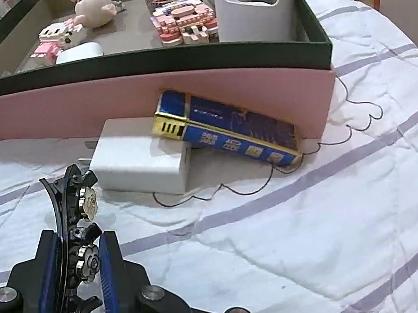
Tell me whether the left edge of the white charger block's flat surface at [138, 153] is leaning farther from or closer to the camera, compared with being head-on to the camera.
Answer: farther
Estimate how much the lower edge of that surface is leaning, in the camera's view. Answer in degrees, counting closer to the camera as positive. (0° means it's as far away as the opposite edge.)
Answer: 37
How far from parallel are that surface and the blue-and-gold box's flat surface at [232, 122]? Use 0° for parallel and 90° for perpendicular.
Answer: 24 degrees
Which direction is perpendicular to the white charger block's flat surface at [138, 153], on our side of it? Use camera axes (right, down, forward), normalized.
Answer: (-0.09, -0.58, -0.81)
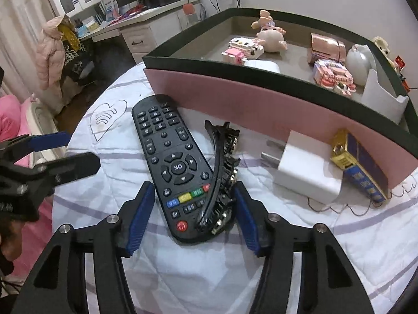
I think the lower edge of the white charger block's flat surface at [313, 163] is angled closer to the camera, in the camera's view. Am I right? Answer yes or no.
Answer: yes
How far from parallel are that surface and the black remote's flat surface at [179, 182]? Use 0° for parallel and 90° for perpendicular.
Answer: 5 degrees
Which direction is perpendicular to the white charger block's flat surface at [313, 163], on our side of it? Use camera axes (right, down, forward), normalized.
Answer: (-0.18, -0.50, -0.85)
